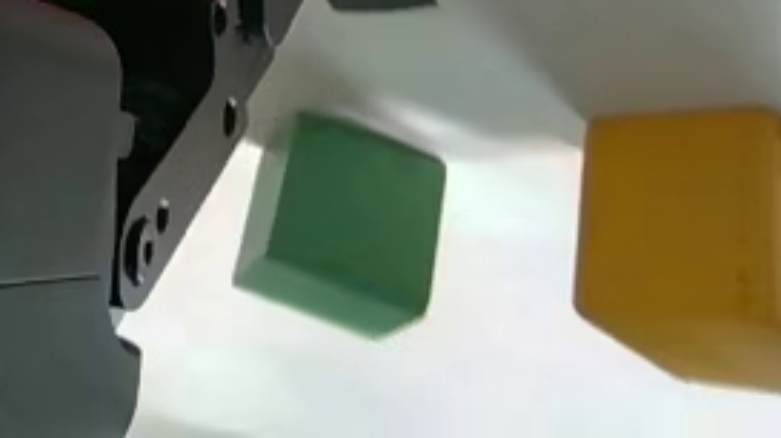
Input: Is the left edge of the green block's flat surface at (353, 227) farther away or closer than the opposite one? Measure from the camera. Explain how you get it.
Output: Normal (right, down, forward): x=0.54, y=-0.07, z=-0.84
Result: closer
